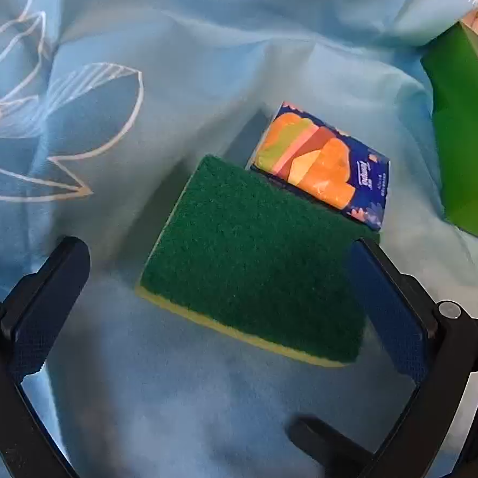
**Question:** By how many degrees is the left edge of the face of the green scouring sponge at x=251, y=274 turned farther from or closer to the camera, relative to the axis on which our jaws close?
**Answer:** closer by 14 deg

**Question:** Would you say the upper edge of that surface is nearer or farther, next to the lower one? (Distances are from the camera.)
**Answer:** farther

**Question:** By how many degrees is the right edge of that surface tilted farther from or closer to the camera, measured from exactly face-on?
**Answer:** farther by 21 deg

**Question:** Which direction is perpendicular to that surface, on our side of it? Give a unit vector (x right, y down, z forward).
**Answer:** [0.32, -0.28, -0.91]

